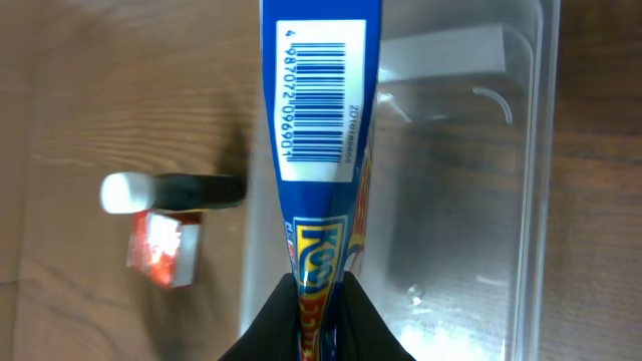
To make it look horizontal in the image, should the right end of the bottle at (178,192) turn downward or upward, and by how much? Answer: turn it 1° downward
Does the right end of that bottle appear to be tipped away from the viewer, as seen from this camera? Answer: yes
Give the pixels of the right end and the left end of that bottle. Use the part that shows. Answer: (245,192) and (100,193)
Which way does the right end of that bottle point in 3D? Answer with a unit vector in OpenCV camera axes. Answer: [0.63, 0.02, 0.77]
